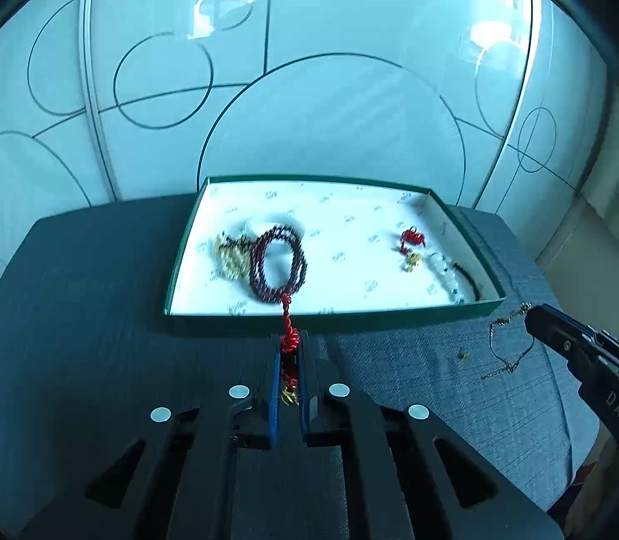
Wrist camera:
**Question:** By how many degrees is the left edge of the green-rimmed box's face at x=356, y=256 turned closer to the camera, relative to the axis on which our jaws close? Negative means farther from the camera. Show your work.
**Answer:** Normal (right, down, forward): (0.12, -0.66, -0.74)
Line between the fingertips: (1.00, 0.01, 0.09)
Result: 3

